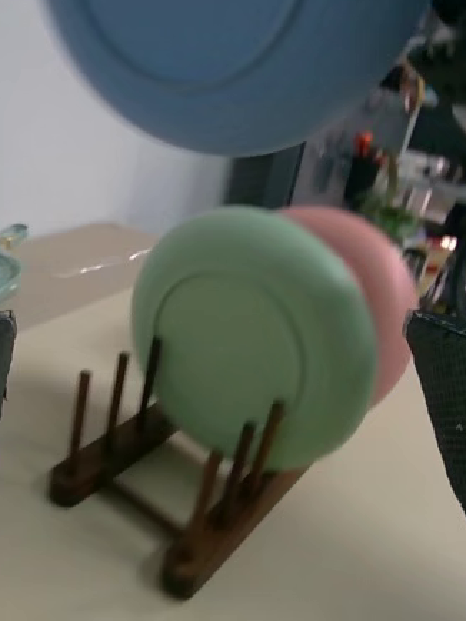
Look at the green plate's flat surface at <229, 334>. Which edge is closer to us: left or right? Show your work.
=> Normal (right, down, forward): (-0.50, 0.23, -0.84)
Result: the right edge
